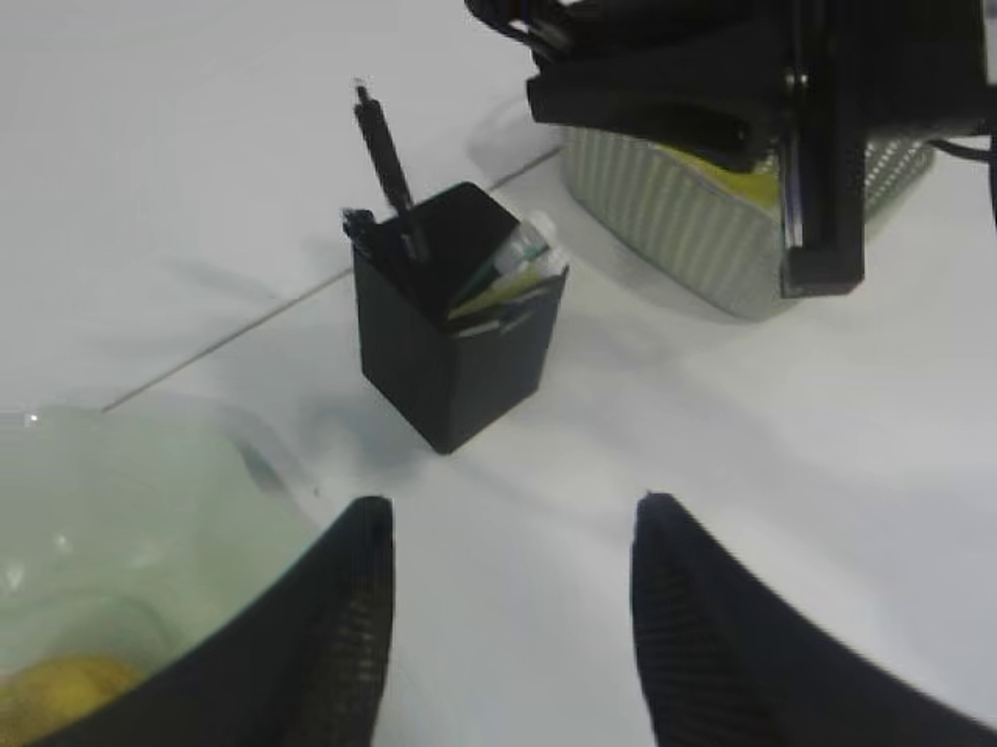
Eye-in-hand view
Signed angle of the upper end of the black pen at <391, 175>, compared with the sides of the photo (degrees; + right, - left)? -20
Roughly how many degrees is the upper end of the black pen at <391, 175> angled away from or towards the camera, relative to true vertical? Away by 5 degrees.
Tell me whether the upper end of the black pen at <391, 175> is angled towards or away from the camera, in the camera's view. Towards.
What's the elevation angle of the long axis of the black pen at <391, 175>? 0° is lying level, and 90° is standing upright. 73 degrees.
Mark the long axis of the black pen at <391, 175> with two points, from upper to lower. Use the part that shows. <357, 81> and <423, 263>
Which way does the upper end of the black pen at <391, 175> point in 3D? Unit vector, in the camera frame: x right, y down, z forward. [-0.18, -0.60, -0.78]
